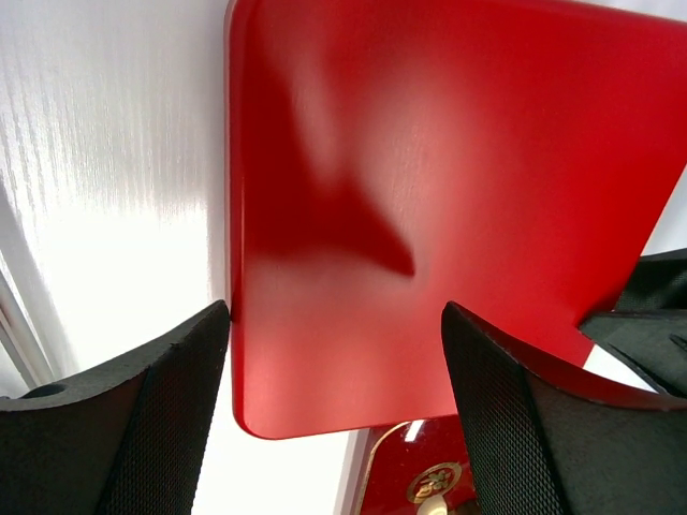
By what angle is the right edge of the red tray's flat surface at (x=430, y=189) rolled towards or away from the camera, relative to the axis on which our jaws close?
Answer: 15 degrees away from the camera
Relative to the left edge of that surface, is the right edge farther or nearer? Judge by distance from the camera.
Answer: Farther
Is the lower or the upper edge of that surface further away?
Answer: The lower edge
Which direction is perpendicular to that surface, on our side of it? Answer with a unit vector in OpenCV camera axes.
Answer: [0.26, 0.47, -0.84]
